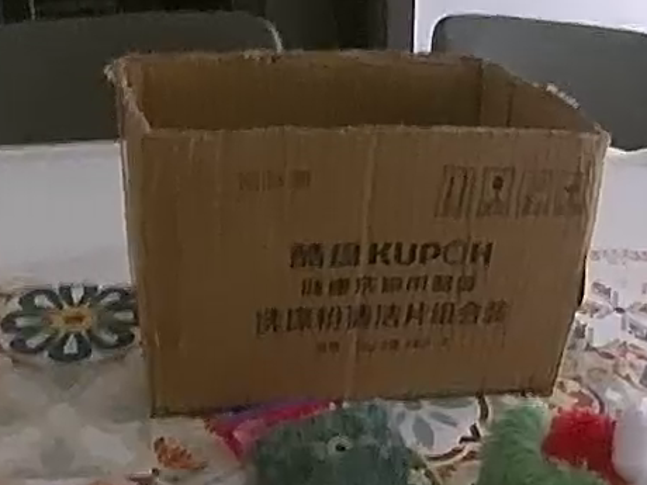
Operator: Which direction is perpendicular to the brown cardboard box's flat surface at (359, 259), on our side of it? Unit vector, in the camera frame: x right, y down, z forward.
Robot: x=0.24, y=0.44, z=-0.87
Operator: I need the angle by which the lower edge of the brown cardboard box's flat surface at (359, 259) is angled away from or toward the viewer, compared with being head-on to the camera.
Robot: Away from the viewer by 28°.
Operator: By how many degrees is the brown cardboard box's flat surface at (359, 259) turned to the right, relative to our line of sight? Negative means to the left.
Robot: 18
